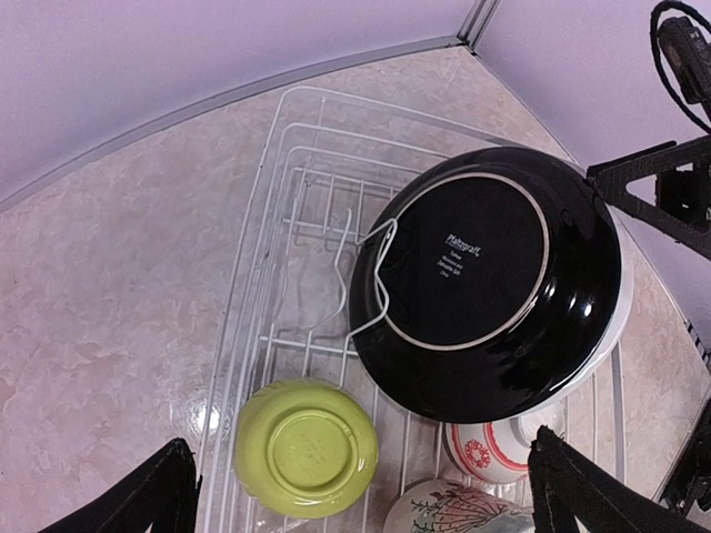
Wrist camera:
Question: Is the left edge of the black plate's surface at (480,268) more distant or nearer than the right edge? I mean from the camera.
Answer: More distant

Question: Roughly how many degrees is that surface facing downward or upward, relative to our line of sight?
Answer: Up by 24°

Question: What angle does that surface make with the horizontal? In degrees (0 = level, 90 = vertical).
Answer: 49°

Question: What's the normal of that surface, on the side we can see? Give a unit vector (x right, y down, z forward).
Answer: (-0.60, -0.38, -0.70)

